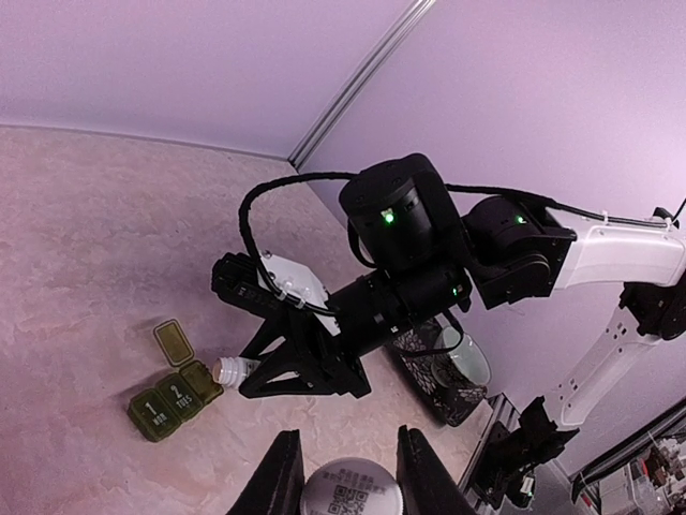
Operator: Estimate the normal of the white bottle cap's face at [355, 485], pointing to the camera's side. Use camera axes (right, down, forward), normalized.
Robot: (0.00, -0.68, -0.73)
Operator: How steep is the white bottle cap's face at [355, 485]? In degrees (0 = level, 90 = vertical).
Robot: 39 degrees.
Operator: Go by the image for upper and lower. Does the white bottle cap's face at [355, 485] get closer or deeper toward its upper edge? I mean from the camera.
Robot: Deeper.
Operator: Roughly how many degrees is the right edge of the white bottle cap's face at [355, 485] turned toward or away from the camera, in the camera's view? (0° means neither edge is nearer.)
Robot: Away by 2 degrees.
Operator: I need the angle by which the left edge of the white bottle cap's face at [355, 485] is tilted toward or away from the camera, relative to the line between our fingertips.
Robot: Toward by 1 degree.
